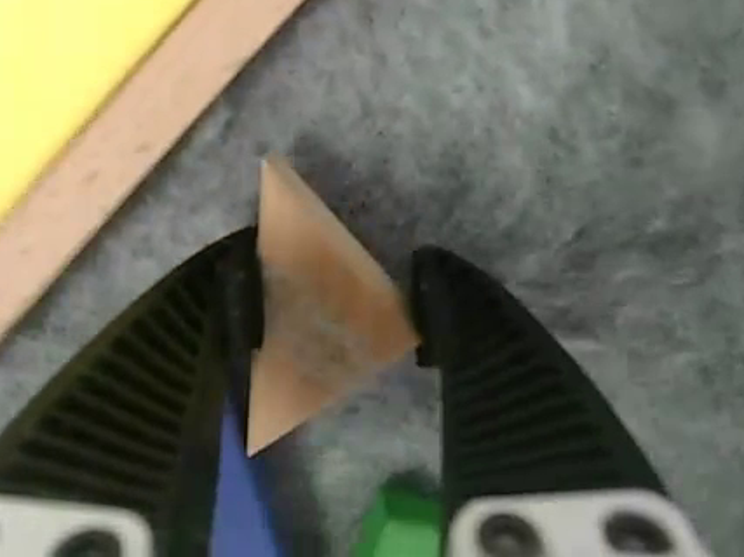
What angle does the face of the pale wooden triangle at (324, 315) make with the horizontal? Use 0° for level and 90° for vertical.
15°.

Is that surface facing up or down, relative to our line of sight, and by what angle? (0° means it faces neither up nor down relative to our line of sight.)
Down by 33°.

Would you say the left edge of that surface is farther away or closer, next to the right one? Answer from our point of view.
Farther away.

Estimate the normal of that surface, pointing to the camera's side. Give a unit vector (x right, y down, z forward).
x=-0.17, y=0.50, z=-0.85

